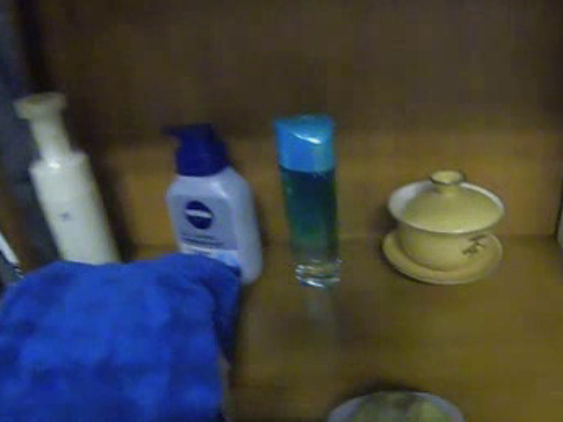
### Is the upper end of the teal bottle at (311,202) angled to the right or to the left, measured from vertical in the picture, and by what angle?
To the left by 5°.

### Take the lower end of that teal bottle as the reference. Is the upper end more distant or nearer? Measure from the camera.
Nearer.

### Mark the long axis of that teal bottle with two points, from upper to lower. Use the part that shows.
(303,115) and (318,289)

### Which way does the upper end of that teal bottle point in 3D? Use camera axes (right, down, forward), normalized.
[-0.10, -0.84, -0.53]

